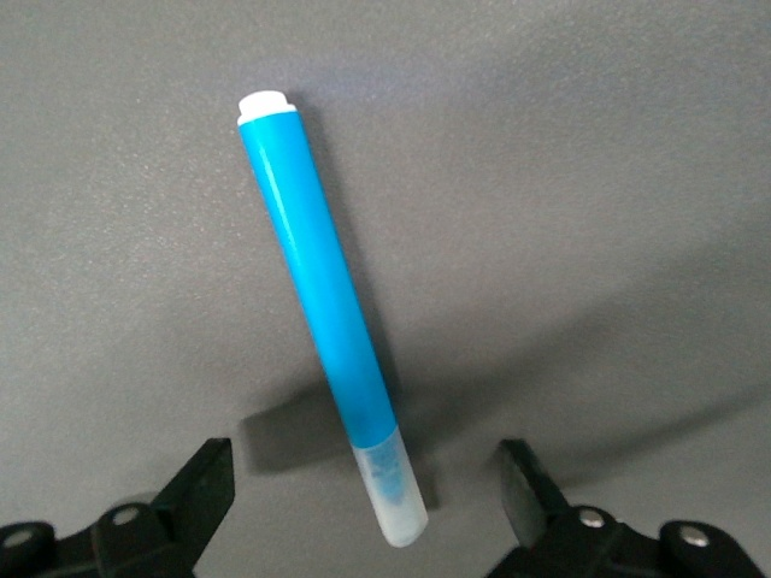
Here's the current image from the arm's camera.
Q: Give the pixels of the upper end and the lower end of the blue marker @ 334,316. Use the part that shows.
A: 260,91 and 409,543
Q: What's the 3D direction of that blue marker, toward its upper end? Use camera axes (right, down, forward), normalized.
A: x=-0.27, y=-0.93, z=-0.25
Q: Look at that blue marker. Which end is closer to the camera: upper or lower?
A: Upper.
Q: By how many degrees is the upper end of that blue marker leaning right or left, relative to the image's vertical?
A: Left by 18 degrees.
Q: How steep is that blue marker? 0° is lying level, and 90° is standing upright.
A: 1 degree.
